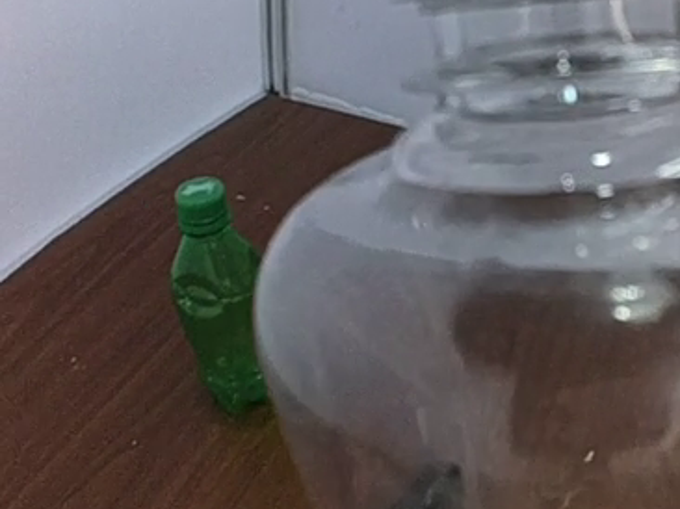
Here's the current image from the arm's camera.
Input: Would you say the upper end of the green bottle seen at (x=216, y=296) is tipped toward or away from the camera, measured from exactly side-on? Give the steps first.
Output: Ends: upper (x=204, y=178); lower (x=236, y=414)
Axis, lower to upper (right, down, forward): [0.00, -0.88, -0.48]
Result: toward
